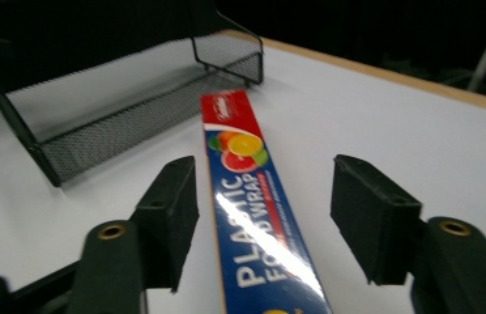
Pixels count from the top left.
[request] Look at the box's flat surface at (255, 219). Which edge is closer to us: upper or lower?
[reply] Lower
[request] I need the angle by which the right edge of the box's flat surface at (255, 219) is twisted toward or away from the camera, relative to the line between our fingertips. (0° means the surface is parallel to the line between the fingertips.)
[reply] Toward by 5 deg
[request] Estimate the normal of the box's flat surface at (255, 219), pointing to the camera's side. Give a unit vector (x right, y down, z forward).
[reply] x=-0.07, y=-0.76, z=-0.64
